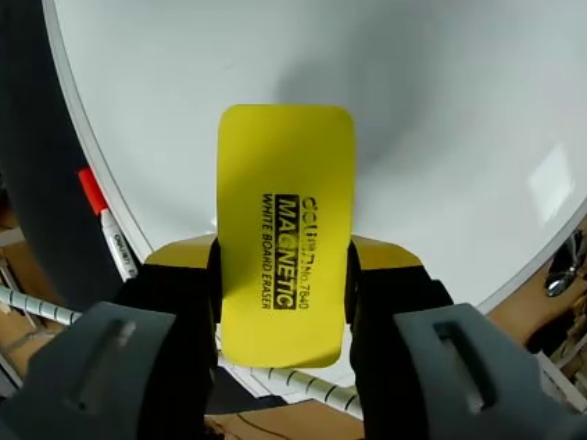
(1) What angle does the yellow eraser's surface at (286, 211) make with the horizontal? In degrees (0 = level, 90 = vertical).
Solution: 9°
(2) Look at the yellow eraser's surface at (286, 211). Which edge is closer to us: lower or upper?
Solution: Upper
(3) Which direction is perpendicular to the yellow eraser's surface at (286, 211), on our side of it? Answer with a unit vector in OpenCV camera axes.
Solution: (0.01, 0.17, -0.99)
